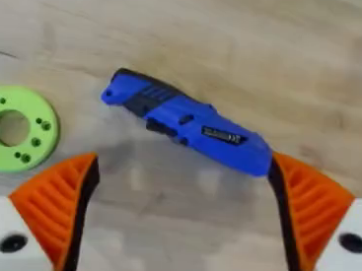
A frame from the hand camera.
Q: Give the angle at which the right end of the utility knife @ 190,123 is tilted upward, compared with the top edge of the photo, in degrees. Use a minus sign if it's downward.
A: -30
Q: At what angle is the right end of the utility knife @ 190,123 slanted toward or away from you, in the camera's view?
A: away by 2°
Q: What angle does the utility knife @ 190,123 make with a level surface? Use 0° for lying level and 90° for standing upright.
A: 7°
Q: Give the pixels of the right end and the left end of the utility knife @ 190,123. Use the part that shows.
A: 271,169 and 110,77
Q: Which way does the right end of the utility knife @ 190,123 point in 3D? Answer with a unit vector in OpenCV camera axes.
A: x=0.87, y=0.50, z=0.02
